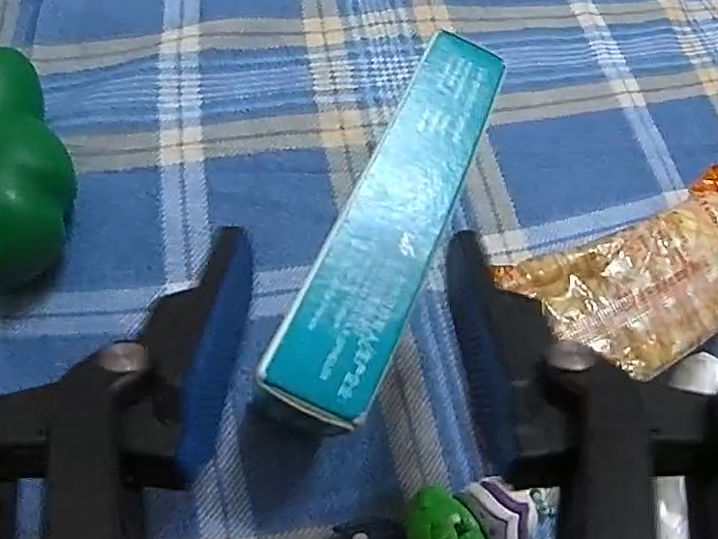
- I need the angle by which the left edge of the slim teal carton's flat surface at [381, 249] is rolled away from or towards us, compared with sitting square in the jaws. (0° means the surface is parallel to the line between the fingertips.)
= towards by 8 degrees
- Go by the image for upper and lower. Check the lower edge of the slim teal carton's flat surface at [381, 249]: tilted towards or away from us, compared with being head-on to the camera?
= towards
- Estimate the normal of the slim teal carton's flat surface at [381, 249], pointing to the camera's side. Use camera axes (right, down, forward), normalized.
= (0.16, -0.32, -0.93)
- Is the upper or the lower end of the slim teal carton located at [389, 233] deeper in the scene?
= upper
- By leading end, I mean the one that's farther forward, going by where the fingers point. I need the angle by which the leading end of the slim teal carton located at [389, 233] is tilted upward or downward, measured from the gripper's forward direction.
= up by 35 degrees
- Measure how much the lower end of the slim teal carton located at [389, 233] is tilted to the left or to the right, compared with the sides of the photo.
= left by 25 degrees
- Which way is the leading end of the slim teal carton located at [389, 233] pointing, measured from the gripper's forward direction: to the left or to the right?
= right
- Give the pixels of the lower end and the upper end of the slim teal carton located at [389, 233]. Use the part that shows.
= [297, 417] and [474, 43]
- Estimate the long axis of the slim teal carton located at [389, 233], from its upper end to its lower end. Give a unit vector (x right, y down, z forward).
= (-0.41, 0.84, -0.36)
